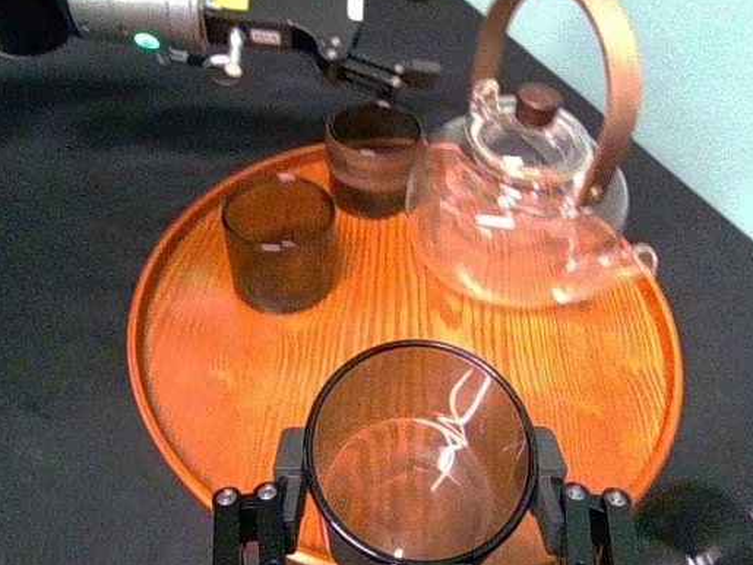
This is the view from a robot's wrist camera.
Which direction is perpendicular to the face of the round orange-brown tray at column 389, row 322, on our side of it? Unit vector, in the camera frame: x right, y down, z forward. (0.04, -0.69, -0.72)
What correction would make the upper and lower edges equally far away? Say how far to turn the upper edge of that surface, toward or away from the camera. turn it toward the camera by 40 degrees
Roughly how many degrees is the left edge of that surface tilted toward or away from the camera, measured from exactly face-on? toward by 4 degrees
